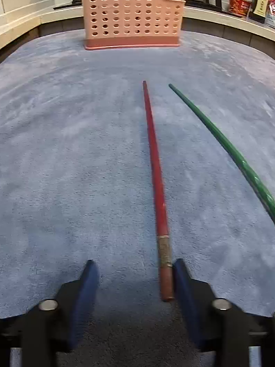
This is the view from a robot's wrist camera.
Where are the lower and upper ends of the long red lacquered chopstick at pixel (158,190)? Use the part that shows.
(168,301) and (144,81)
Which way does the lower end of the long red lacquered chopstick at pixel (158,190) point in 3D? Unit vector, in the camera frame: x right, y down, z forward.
[0.04, 0.81, -0.59]
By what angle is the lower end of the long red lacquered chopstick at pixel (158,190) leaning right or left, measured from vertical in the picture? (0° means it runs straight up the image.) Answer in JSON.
{"direction": "right", "degrees": 6}
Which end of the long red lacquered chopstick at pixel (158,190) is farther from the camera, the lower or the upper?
the upper end
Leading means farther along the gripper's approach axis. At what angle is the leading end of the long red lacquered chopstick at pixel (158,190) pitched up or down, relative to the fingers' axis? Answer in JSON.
{"direction": "up", "degrees": 45}
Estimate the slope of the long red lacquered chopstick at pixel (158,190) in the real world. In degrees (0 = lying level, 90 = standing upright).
1 degree
